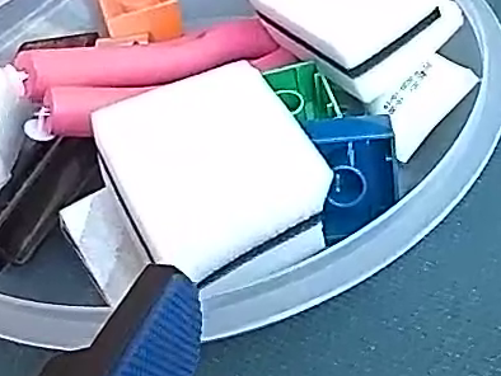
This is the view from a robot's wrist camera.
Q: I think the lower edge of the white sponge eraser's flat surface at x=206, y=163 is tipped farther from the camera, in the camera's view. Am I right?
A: no
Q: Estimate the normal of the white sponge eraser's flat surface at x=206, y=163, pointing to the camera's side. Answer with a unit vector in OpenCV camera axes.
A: [-0.06, -0.55, -0.83]
